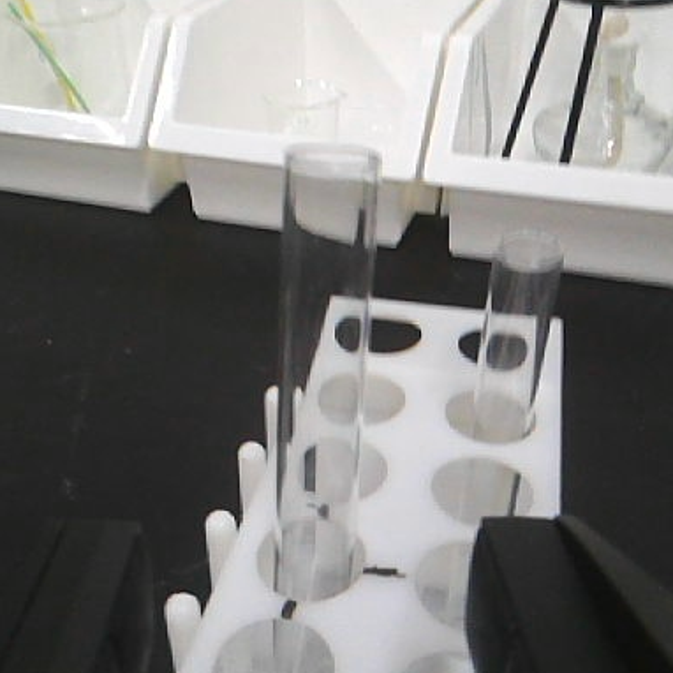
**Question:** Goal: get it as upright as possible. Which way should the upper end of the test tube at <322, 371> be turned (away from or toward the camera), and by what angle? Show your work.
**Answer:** Ends: upper <332, 145>; lower <313, 601>
Axis, lower to upper (right, down, forward): [0.04, -0.91, -0.41]
Up: [0.00, -0.83, -0.56]
Result: turn it 10 degrees toward the camera

